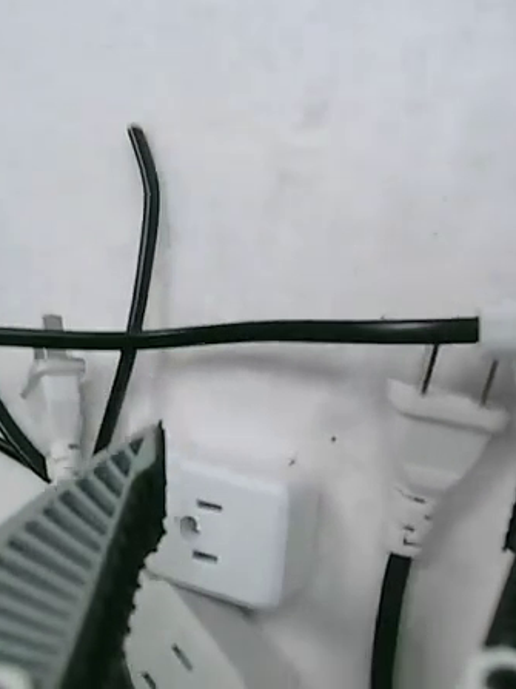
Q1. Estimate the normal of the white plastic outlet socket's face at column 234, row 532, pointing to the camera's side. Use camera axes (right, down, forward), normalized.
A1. [-0.33, 0.06, -0.94]

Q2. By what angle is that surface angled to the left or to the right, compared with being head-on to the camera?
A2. 22° left

